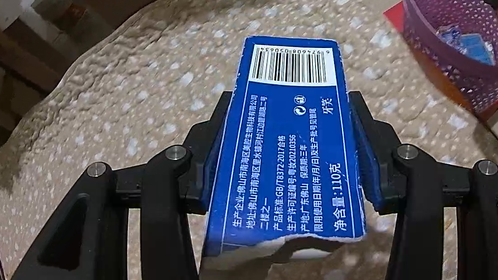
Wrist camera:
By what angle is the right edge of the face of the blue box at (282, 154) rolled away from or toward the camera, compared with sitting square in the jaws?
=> 3° away from the camera
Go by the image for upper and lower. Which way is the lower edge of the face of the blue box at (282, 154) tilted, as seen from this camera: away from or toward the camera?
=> toward the camera
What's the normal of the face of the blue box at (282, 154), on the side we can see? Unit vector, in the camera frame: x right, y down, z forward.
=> x=-0.04, y=-0.56, z=-0.83
